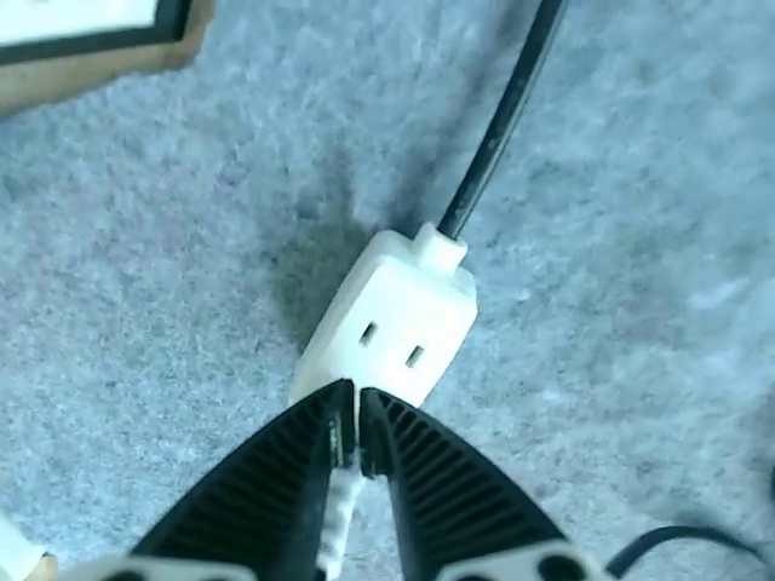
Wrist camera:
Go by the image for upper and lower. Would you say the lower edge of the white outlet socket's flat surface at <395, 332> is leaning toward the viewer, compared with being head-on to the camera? No
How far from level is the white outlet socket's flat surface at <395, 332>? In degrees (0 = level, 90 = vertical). 2°
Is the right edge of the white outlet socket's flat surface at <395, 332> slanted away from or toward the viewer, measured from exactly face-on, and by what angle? 3° toward
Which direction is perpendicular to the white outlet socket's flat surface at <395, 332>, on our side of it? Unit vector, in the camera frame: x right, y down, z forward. x=-0.06, y=0.39, z=-0.92
